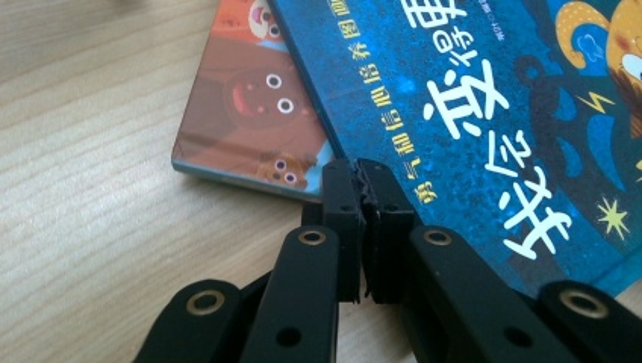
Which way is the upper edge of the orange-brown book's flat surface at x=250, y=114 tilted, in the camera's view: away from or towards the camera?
Away from the camera
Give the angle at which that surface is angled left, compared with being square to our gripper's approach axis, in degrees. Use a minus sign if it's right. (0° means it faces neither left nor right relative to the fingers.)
-18
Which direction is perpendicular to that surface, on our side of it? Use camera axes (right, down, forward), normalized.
x=0.27, y=-0.22, z=-0.94
